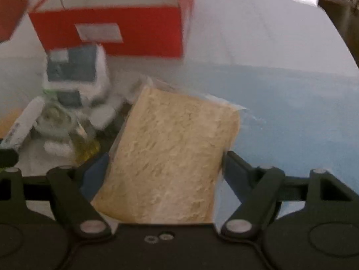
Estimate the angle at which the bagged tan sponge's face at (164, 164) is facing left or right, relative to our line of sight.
4° left.
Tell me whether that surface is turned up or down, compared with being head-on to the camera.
Up.
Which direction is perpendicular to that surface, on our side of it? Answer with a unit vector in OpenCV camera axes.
[-0.01, -0.40, -0.91]
